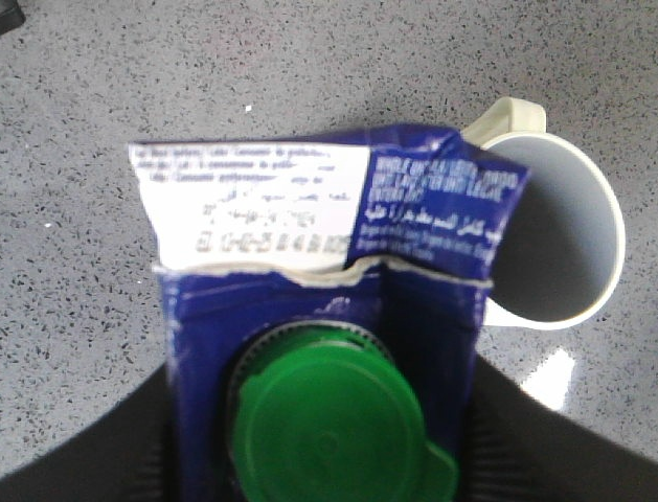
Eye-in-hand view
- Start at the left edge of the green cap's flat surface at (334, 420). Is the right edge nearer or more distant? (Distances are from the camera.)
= More distant
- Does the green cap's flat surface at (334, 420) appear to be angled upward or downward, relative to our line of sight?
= Down
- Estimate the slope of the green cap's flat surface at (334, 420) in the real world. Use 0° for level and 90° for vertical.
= 15°
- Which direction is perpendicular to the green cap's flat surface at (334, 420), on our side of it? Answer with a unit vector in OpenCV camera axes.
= x=0.13, y=0.11, z=-0.99
